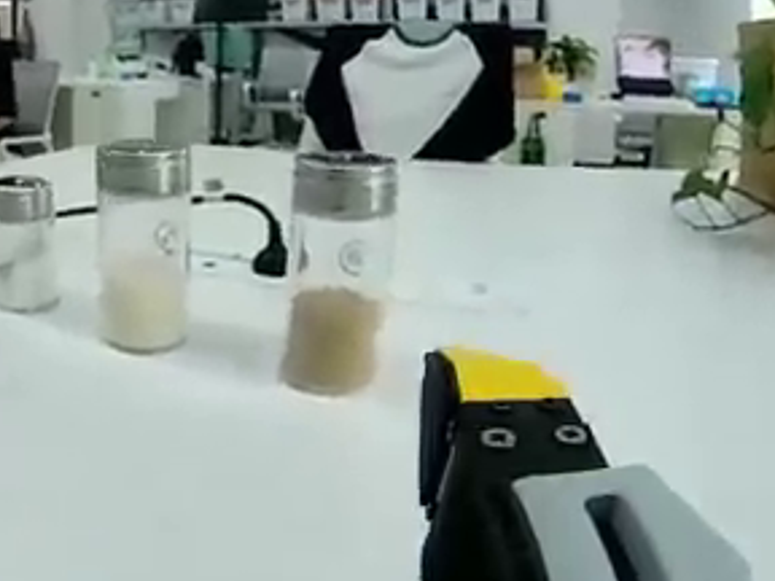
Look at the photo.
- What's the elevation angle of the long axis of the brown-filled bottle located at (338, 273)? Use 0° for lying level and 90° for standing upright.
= 89°
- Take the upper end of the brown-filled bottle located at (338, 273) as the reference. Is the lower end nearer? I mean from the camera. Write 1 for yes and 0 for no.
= 0
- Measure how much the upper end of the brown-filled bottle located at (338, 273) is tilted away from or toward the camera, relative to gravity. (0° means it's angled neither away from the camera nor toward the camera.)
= Away from the camera by 1°
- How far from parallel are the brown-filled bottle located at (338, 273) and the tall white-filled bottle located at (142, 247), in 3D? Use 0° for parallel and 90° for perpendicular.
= 3°
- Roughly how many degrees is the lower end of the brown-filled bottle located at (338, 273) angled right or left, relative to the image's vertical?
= Left by 6°
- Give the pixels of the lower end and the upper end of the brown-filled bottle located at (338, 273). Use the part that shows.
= (322, 394) and (348, 151)
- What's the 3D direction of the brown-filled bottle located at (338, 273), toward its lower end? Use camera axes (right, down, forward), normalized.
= [-0.11, 0.92, 0.37]
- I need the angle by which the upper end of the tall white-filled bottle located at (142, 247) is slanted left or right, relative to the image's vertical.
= Left by 3°
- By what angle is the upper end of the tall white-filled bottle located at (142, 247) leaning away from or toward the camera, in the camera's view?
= Toward the camera by 19°
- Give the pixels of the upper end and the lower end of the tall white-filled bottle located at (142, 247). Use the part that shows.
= (136, 140) and (147, 354)
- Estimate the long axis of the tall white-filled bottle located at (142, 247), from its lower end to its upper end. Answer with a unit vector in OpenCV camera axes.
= [0.05, -0.92, -0.39]
